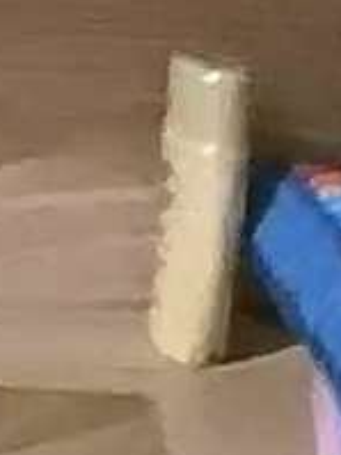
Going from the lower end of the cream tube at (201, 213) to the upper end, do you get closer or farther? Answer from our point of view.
closer
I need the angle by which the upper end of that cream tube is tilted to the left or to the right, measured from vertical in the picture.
right by 5 degrees
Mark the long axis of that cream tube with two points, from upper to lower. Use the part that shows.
(213, 58) and (184, 368)
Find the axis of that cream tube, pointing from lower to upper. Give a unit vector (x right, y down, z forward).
x=0.10, y=-0.94, z=-0.34
